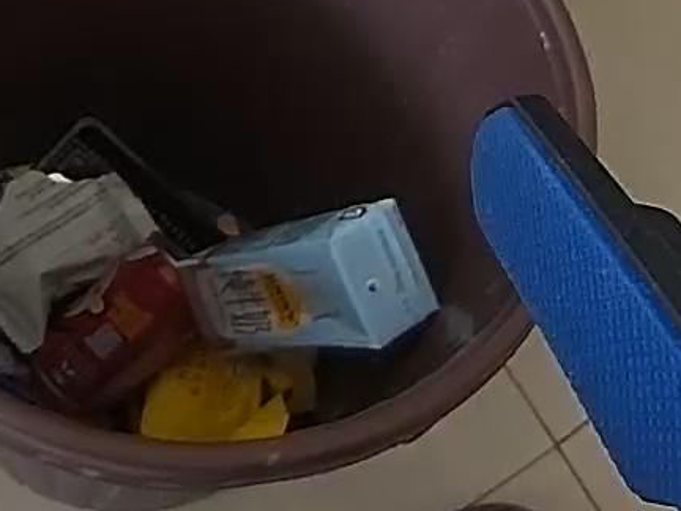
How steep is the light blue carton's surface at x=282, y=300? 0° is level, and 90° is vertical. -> 80°
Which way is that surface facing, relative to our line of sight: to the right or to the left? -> left
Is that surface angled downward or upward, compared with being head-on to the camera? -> down
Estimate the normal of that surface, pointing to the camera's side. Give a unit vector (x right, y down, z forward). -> x=-0.71, y=0.42, z=-0.57
